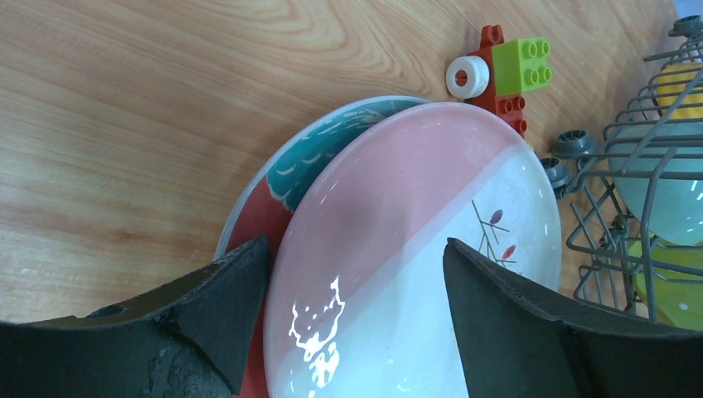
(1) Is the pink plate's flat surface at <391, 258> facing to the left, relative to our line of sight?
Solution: no
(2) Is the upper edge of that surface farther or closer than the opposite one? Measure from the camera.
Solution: closer
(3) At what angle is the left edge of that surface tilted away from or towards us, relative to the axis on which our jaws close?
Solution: 33 degrees towards
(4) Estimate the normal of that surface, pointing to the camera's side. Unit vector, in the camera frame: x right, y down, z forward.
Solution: x=0.53, y=0.10, z=-0.84
